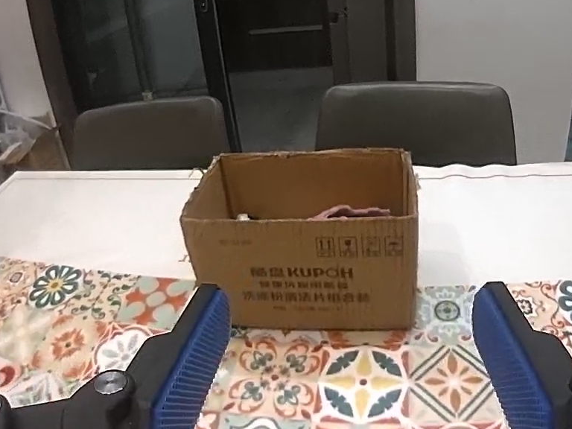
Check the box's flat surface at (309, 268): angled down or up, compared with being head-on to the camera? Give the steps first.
Normal (right, down, forward): (-0.17, 0.56, -0.81)
Result: down
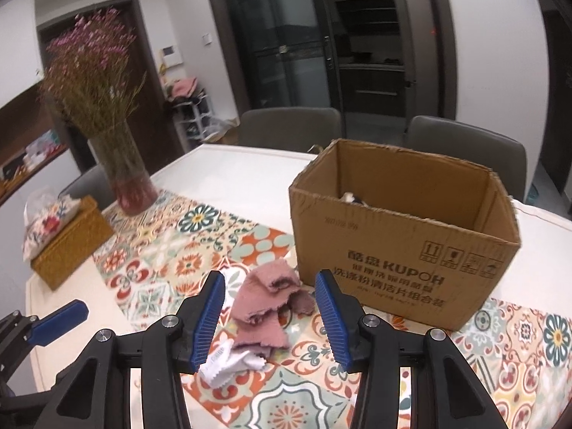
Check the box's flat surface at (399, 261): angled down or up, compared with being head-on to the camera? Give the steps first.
Normal (right, down, forward): (-0.52, 0.57, -0.63)
Result: down
